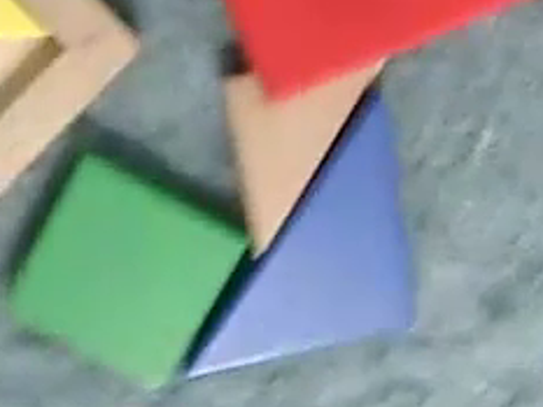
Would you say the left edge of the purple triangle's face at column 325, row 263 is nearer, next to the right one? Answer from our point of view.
Yep.

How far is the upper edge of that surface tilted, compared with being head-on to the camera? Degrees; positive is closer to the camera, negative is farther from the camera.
17

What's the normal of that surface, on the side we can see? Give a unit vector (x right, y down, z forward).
[0.14, 0.23, -0.96]

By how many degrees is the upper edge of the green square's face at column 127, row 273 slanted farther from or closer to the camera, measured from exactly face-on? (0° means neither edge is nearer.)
Closer to the camera by 15°.

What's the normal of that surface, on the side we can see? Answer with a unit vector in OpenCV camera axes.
[0.10, 0.19, -0.98]

